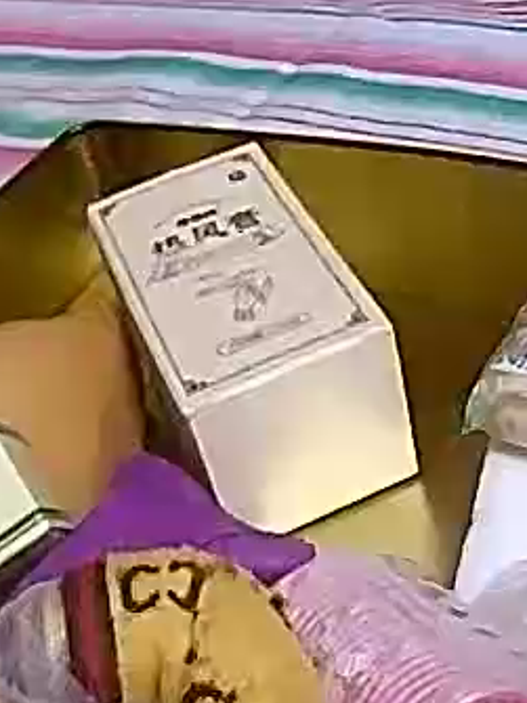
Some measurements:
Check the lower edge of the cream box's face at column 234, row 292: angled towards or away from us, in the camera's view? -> towards us
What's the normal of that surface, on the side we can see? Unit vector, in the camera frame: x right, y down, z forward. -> [-0.19, -0.75, -0.64]
